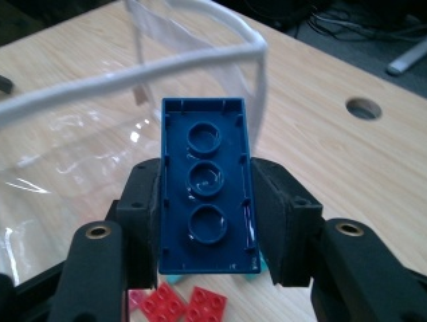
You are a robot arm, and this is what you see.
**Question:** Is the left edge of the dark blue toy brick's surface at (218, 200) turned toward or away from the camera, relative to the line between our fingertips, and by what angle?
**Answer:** 1° toward

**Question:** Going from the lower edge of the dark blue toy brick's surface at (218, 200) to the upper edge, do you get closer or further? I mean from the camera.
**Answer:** further

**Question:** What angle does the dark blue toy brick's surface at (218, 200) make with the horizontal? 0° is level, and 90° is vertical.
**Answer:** 12°

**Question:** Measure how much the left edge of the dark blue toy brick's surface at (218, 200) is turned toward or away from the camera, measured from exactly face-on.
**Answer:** 8° toward

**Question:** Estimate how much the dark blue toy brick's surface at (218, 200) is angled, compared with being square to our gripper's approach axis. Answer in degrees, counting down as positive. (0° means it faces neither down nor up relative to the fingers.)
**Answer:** -44

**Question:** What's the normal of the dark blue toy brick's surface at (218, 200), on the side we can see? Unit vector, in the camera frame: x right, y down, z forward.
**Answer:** (0.12, -0.44, -0.89)

